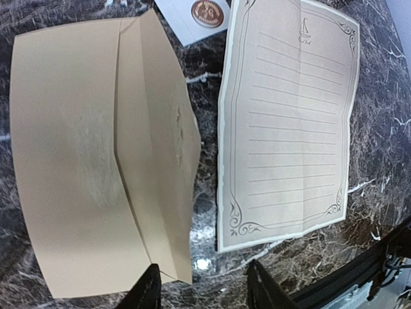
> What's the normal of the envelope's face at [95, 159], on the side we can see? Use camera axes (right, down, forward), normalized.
x=0.35, y=-0.02, z=-0.94
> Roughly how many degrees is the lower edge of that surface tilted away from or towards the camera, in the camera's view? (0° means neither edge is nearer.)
0 deg
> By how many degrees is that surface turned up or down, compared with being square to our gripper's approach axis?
Up by 25 deg
